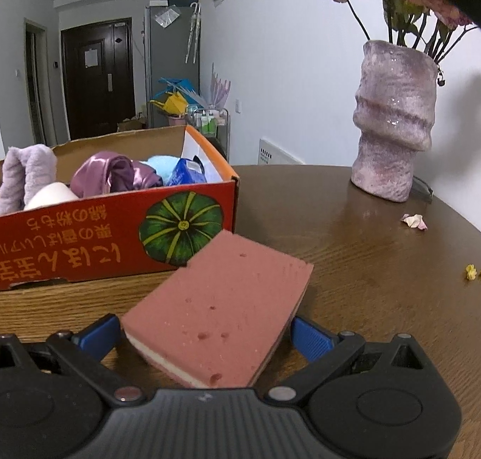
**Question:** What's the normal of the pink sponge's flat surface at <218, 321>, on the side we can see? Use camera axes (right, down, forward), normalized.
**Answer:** x=0.09, y=-0.84, z=-0.53

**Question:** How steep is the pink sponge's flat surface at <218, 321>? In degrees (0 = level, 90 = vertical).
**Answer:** 0°

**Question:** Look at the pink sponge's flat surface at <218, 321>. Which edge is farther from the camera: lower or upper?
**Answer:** the upper edge

